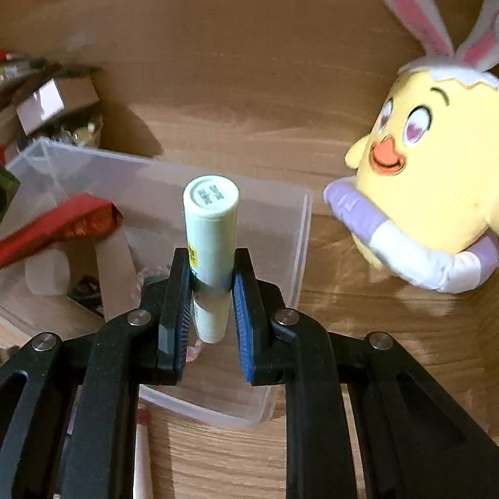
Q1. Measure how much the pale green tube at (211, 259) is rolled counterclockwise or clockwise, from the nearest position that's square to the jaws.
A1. counterclockwise by 2°

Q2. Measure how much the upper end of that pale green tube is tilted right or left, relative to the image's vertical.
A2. left by 1°

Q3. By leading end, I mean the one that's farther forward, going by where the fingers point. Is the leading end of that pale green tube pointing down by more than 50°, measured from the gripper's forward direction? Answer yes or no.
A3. yes

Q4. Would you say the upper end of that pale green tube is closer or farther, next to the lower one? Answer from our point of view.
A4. closer

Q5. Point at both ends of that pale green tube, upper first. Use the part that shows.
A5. (209, 175) and (213, 343)

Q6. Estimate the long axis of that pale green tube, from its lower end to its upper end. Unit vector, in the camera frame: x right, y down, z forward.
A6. (0.07, -0.69, -0.72)

